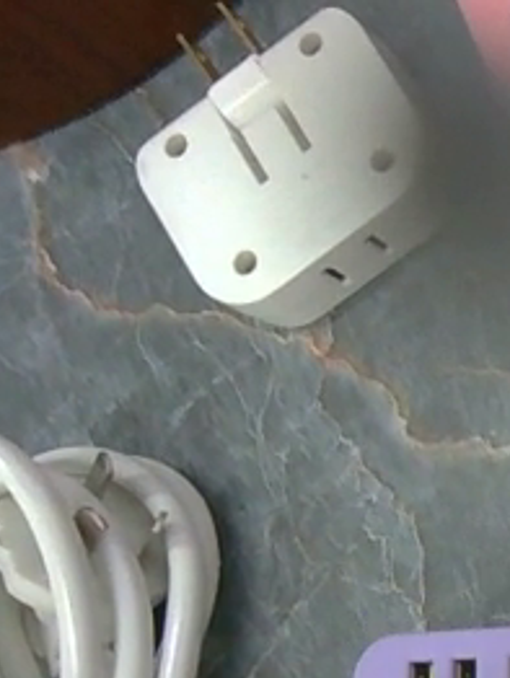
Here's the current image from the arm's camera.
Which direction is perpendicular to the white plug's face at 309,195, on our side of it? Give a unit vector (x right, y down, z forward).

[-0.63, -0.29, -0.72]

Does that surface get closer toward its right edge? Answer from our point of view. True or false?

True.

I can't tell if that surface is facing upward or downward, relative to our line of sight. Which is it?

Up.

